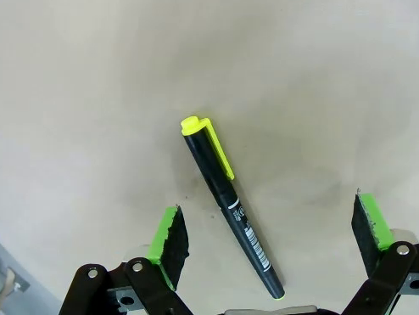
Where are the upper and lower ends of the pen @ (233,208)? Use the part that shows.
(191,116) and (278,299)
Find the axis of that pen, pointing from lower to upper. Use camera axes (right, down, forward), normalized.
x=-0.38, y=-0.84, z=-0.39
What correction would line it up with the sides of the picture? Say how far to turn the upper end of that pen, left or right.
Turn it 26° right.
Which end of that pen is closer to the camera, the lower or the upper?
Upper.
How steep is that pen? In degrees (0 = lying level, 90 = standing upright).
0°.
